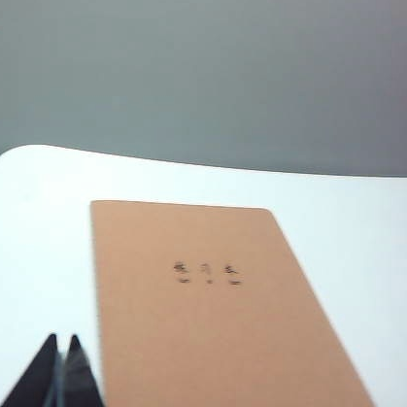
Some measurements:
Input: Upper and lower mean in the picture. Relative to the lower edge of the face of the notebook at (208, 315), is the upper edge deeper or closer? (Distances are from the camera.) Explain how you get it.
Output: Normal (right, down, forward): x=0.24, y=-0.75, z=-0.62
Result: Deeper
